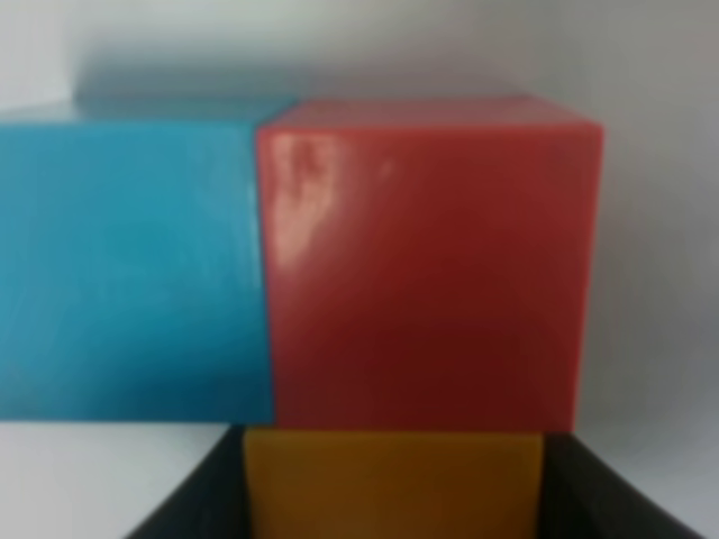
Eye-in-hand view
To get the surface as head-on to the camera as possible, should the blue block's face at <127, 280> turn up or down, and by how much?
Turn it 20 deg up
